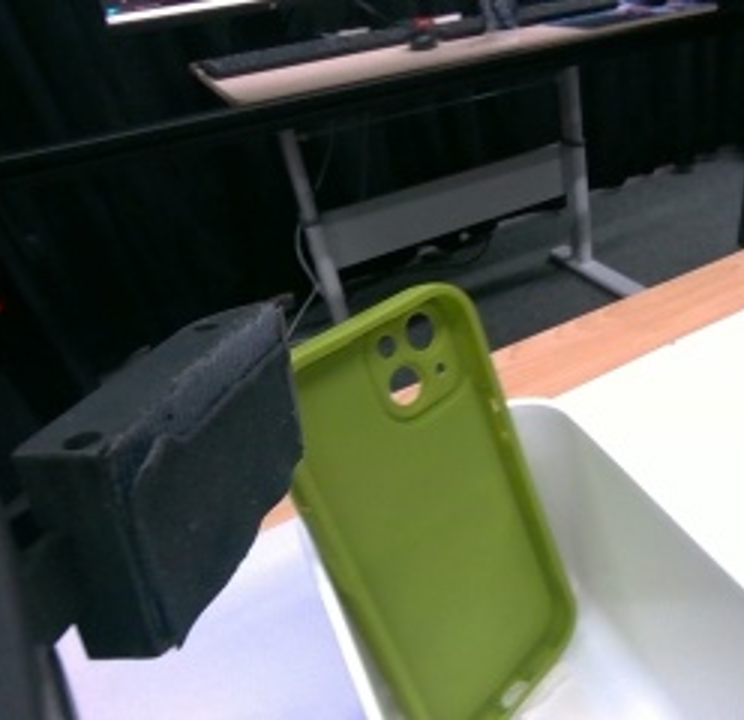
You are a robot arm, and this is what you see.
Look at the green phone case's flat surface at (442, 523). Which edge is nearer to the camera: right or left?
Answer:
left
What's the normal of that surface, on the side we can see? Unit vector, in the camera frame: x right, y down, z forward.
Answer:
(0.48, 0.06, -0.88)
